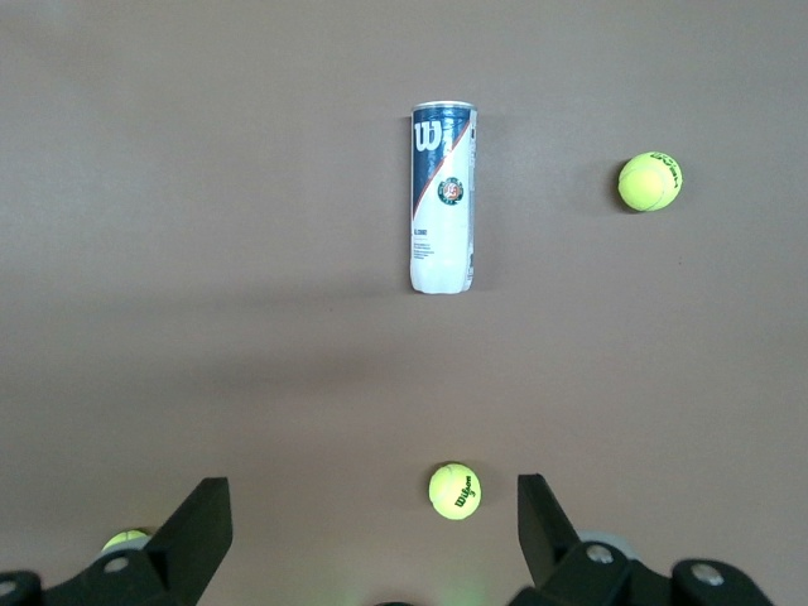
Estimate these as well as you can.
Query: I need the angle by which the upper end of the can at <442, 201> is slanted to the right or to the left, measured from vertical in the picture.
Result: Right by 1 degree
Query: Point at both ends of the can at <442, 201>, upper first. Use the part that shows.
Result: <444, 101> and <440, 293>
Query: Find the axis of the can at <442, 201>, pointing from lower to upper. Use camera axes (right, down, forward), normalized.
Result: [0.01, -0.99, -0.16]
